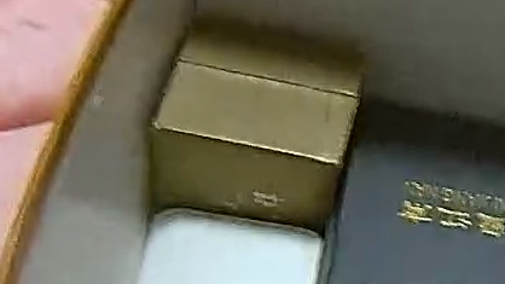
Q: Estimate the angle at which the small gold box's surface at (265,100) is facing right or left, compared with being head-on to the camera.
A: 6° right
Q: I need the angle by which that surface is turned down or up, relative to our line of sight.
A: 40° up
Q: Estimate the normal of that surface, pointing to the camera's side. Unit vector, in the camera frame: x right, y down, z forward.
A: x=0.06, y=-0.61, z=-0.79
